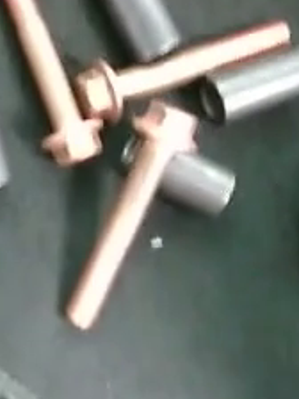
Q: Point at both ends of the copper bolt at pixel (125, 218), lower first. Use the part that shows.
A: (73, 325) and (179, 109)
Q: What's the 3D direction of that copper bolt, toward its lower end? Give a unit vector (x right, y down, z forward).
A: [-0.42, 0.89, 0.18]
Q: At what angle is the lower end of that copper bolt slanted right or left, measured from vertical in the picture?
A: 26° left
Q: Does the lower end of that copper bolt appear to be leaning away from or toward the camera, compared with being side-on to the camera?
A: away from the camera
